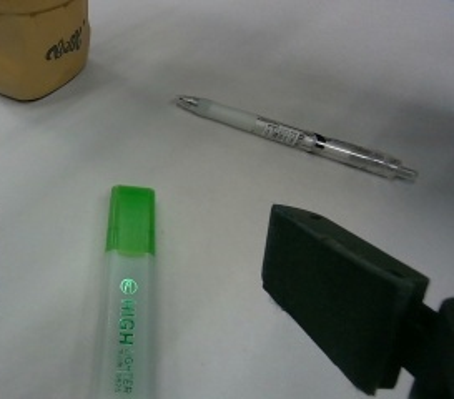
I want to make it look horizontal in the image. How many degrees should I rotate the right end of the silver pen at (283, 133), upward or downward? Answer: turn it up by 18°
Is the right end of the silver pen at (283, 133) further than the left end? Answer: yes
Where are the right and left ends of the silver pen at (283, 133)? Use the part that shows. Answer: (417, 176) and (176, 99)
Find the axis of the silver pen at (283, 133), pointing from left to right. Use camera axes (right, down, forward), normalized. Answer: x=0.93, y=0.36, z=0.08
